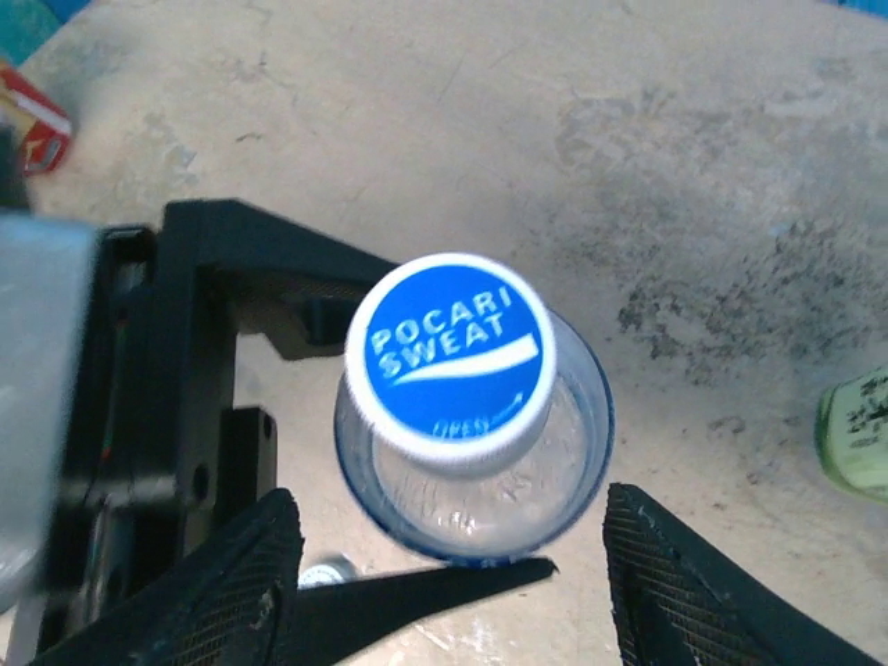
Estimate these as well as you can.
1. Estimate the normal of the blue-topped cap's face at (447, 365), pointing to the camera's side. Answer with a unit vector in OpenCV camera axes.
[0.01, -0.30, -0.95]
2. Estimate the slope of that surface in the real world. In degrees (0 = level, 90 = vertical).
7°
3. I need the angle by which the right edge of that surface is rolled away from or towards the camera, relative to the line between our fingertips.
2° away
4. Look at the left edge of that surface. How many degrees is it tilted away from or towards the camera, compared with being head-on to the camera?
1° towards
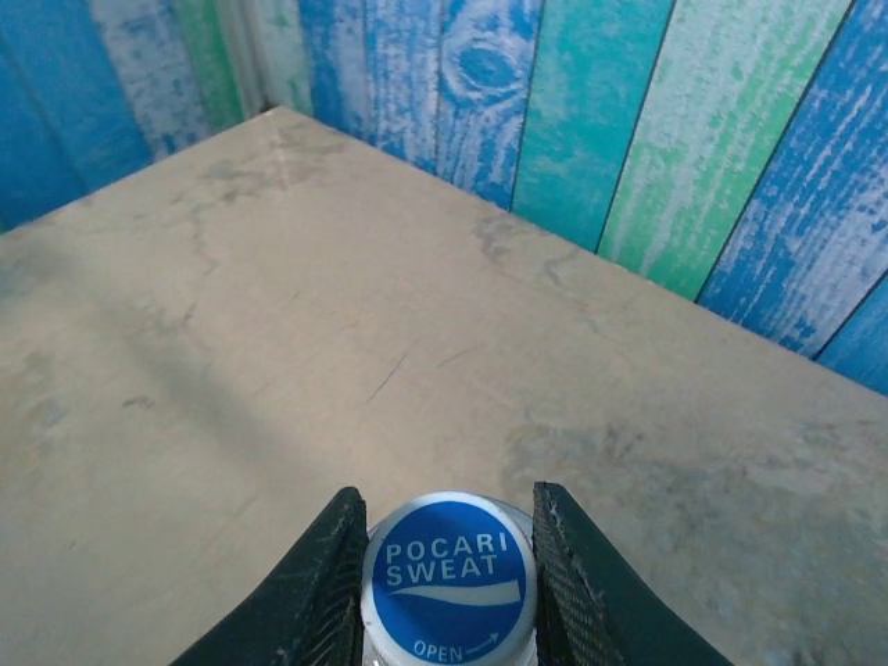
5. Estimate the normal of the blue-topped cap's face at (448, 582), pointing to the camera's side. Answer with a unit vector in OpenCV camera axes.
[-0.03, -0.63, -0.77]
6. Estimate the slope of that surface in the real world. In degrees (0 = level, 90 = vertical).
3°
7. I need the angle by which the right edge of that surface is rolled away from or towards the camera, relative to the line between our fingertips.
0°
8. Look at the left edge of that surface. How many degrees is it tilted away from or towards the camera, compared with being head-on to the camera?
1° away
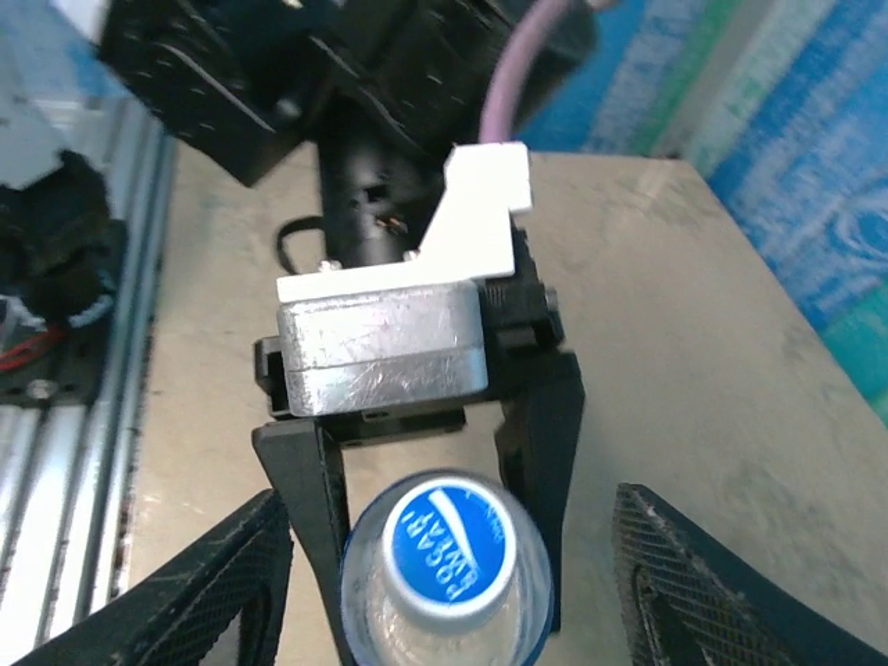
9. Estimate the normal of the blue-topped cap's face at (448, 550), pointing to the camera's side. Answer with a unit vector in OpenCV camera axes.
[0.02, -0.46, -0.89]
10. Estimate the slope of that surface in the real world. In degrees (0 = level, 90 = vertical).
14°
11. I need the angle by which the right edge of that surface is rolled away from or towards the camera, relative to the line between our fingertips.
2° away
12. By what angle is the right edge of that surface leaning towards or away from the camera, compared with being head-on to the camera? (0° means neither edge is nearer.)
1° away
